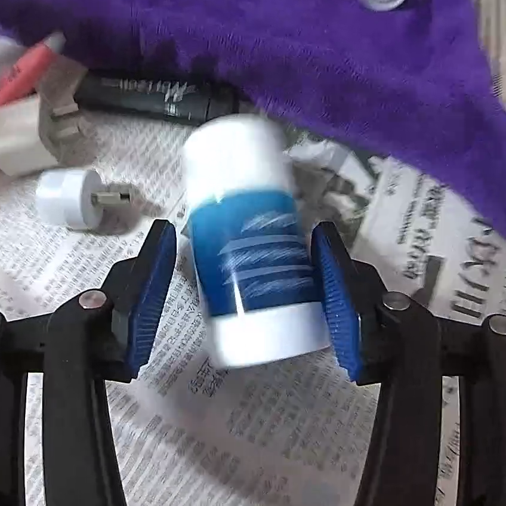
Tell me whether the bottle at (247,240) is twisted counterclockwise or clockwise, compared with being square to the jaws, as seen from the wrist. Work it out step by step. Ends: upper (226,116); lower (270,363)
Axis, lower to upper (right, down, forward): [-0.17, -0.97, 0.19]
Fingers: [-0.03, -0.55, 0.84]
Result: counterclockwise
